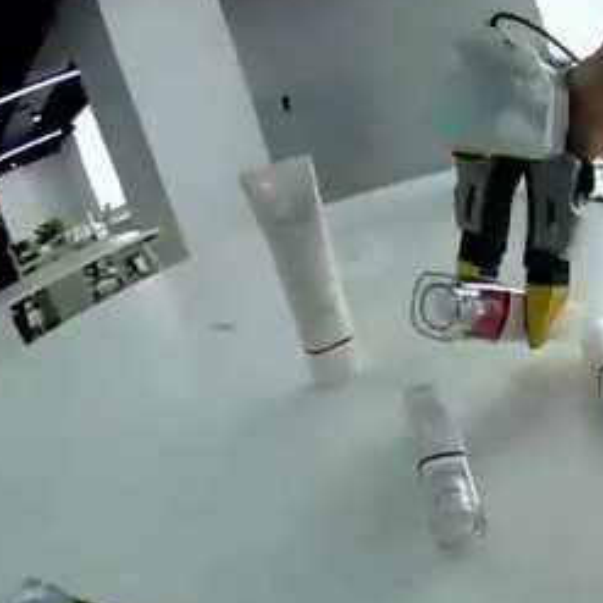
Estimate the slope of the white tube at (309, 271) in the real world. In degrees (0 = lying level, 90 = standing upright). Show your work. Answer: Ends: upper (274, 163); lower (342, 381)
Axis, lower to upper (right, down, forward): x=-0.29, y=-0.93, z=-0.24
Up: x=-0.25, y=-0.92, z=-0.30
Result: 86°
